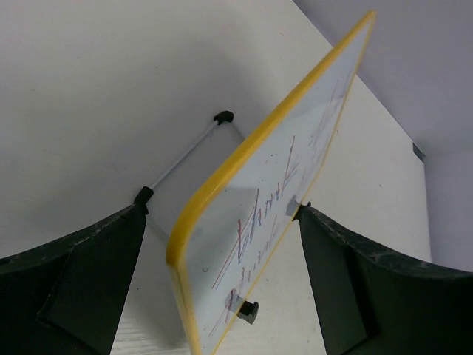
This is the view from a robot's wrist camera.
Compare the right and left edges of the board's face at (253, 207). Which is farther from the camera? Right
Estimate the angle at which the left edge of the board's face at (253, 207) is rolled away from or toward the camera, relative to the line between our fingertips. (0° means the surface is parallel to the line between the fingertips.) Toward by 59 deg
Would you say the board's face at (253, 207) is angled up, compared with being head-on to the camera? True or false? False
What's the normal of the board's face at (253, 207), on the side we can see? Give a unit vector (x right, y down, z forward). (0.86, 0.40, -0.33)
